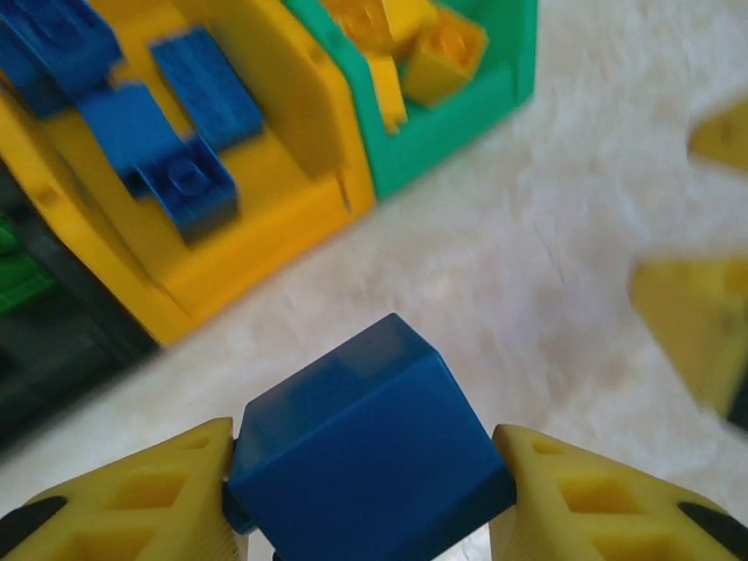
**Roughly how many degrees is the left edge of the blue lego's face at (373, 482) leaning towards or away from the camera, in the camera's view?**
11 deg towards

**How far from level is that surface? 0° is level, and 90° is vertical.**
19 deg

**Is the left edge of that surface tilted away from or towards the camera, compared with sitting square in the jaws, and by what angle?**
9 deg towards

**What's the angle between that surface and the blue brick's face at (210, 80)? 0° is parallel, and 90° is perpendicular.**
20 deg

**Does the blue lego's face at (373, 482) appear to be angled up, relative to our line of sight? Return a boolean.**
false

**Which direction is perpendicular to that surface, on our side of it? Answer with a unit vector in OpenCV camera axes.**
(0.16, 0.09, -0.98)

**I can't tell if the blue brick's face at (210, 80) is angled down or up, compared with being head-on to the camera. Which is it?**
up

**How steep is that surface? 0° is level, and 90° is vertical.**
1 deg

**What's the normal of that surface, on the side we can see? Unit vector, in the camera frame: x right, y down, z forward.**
(0.23, -0.24, -0.94)

